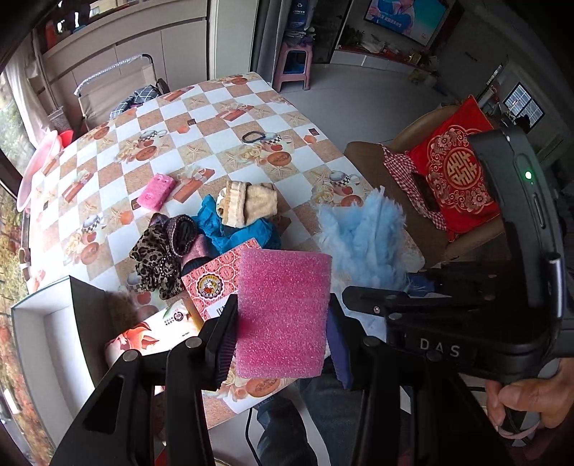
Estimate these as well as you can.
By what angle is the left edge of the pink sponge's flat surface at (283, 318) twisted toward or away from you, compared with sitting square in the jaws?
Toward by 6°
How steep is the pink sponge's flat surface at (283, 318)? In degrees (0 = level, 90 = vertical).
15°
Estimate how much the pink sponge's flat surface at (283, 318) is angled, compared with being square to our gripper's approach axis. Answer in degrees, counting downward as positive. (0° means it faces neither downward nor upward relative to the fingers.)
-21
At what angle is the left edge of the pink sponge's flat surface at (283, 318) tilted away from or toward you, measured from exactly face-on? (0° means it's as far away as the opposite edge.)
Toward by 8°
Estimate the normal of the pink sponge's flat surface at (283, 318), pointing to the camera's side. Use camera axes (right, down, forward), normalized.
x=0.15, y=-0.16, z=-0.98
